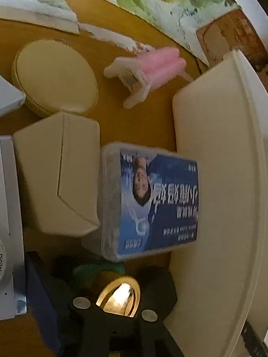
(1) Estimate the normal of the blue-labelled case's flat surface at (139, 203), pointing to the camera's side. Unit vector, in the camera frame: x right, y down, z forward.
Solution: (0.68, -0.08, -0.73)
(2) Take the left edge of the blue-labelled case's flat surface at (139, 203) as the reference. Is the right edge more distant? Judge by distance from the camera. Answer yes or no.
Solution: Yes
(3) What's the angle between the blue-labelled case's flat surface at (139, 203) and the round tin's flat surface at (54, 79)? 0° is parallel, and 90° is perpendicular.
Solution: 1 degree
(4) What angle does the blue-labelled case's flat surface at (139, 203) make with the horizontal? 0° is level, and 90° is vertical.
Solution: 1 degree
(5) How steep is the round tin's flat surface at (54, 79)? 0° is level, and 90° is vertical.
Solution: 1 degree
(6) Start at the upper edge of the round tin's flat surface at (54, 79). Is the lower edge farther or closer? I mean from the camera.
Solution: Closer
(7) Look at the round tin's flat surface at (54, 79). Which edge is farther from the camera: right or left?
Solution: Right
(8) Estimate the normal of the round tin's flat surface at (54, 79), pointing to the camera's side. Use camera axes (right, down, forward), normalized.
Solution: (0.68, -0.10, -0.73)
